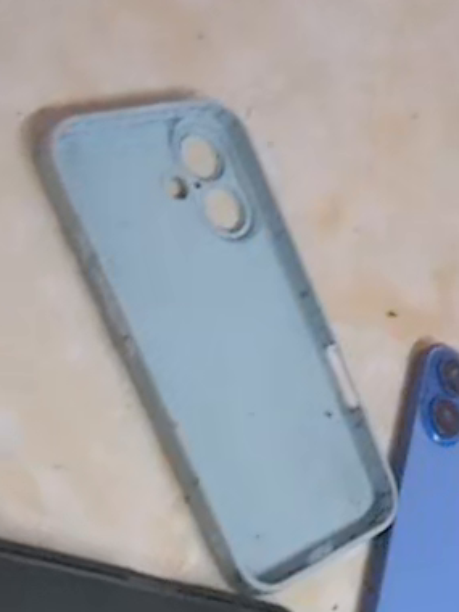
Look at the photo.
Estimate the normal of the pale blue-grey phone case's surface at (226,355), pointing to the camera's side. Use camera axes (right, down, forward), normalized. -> x=0.55, y=-0.33, z=-0.77
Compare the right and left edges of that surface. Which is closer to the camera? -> left
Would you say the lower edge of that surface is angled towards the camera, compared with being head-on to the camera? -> yes
